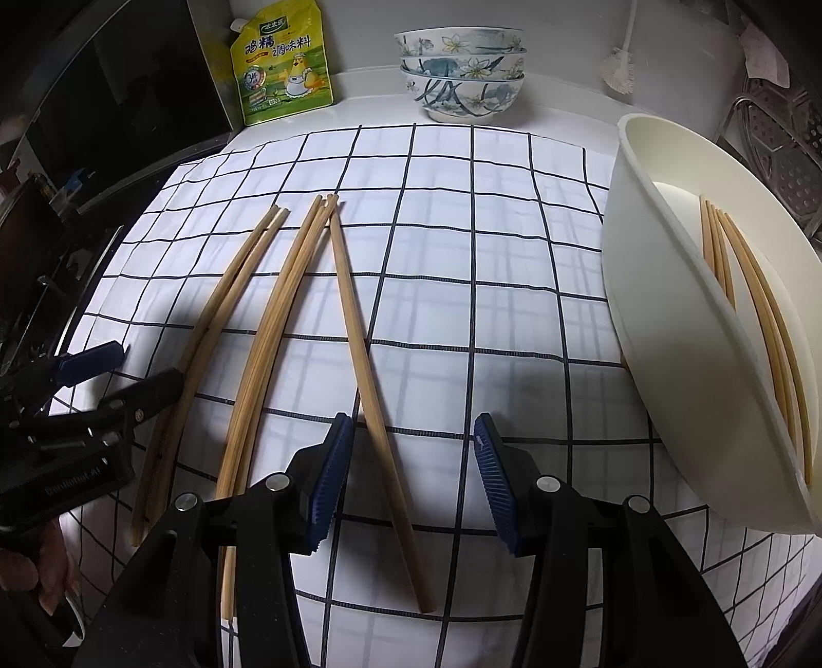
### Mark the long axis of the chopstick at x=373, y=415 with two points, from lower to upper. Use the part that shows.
x=430, y=611 and x=332, y=212

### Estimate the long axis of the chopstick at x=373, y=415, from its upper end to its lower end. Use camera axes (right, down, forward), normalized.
[0.26, 0.84, -0.47]

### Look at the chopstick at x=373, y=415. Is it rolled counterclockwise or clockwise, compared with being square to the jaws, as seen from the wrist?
Counterclockwise

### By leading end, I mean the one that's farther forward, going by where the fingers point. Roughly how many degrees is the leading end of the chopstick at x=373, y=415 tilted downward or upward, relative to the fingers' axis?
Upward by 49°

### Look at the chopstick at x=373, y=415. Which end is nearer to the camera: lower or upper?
The lower end

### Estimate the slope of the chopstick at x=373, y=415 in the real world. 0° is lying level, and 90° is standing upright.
0°

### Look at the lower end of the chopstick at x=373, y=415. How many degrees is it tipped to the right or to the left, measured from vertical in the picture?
To the right by 14°

